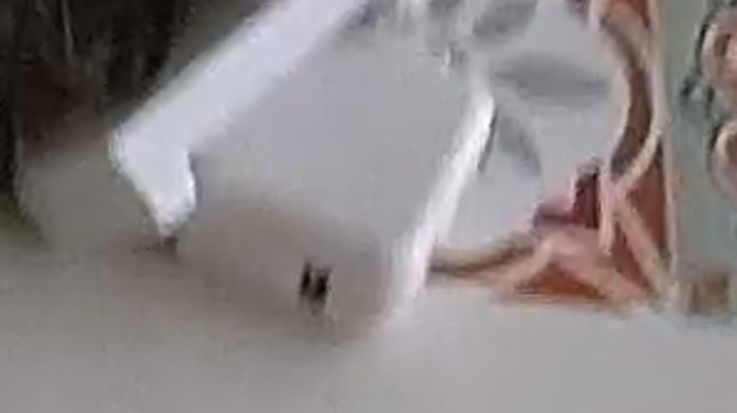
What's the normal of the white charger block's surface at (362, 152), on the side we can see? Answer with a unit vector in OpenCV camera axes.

(0.20, -0.49, -0.85)

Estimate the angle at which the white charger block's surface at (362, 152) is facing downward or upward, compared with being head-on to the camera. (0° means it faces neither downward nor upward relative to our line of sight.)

32 degrees upward

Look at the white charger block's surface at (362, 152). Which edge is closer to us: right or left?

the left edge

